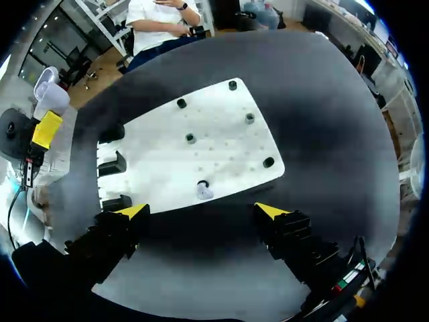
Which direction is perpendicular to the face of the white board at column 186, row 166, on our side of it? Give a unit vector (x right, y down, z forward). x=-0.15, y=-0.21, z=-0.97
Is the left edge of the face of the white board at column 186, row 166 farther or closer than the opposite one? farther
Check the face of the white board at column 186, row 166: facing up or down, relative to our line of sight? up
